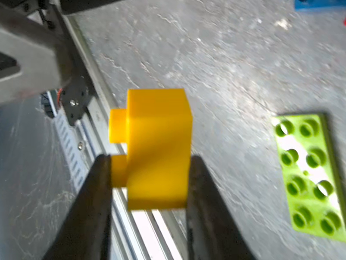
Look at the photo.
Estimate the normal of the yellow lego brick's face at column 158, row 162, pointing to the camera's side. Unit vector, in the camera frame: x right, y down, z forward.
[0.07, 0.50, -0.86]

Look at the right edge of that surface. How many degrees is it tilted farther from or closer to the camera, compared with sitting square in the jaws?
Farther by 1°

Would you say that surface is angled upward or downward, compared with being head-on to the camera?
Down

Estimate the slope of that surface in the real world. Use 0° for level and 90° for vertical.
52°

